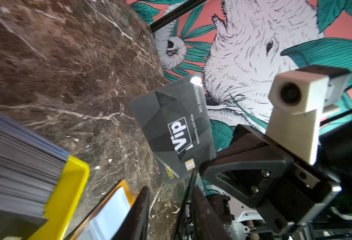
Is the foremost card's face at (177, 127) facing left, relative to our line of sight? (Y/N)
N
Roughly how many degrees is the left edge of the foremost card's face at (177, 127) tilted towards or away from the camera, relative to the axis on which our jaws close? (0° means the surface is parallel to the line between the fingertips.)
12° towards the camera.
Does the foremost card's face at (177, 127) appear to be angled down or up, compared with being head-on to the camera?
Down.
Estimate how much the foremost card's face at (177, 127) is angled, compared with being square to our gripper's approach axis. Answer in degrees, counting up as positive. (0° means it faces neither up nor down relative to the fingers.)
5
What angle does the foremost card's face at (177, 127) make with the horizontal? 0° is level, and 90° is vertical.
65°.
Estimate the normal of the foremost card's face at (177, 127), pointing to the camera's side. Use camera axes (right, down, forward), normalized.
[0.27, 0.38, -0.89]
